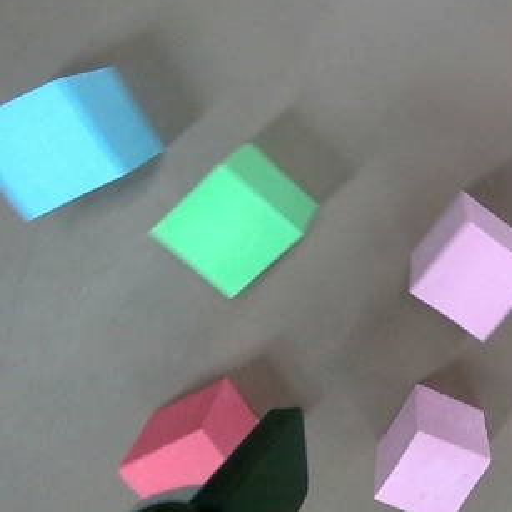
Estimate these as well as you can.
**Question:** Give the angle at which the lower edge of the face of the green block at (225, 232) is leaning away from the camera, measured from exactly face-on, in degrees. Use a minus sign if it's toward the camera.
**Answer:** 22

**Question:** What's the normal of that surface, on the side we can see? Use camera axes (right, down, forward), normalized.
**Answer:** (-0.22, 0.40, -0.89)

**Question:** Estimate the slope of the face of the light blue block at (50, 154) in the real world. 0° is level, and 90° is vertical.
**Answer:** 2°.

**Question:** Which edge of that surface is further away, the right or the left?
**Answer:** The left edge.

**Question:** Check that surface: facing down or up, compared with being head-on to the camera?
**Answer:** Down.

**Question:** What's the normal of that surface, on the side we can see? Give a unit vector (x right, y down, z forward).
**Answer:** (-0.23, 0.40, -0.89)

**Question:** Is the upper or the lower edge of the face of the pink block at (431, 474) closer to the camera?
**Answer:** The upper edge.

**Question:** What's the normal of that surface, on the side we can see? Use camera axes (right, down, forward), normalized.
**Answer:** (-0.26, 0.35, -0.90)

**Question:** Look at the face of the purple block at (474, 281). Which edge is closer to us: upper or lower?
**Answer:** The upper edge.

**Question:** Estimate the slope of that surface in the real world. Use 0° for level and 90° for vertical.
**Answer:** 2°.

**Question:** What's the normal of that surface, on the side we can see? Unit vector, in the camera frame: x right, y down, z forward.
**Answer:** (-0.24, 0.39, -0.89)

